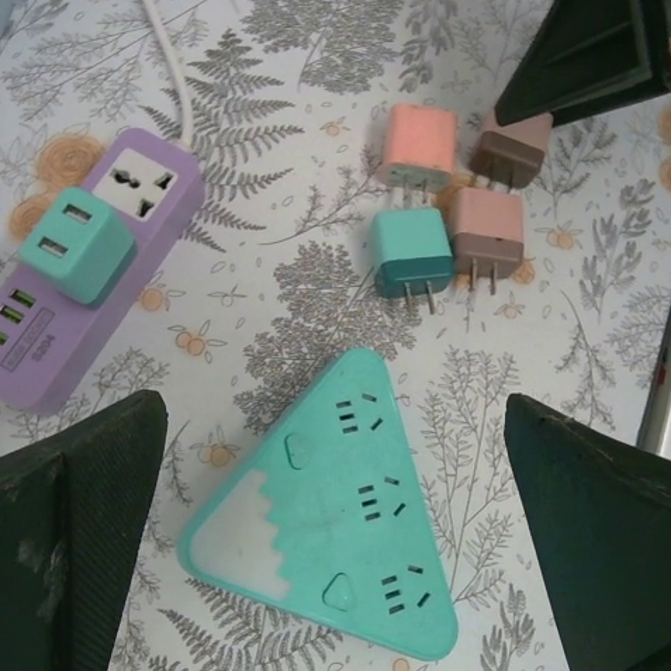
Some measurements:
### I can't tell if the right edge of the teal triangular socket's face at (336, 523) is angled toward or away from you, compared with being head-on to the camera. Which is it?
Away from me

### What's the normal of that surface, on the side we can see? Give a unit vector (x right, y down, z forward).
x=0.32, y=-0.29, z=-0.90

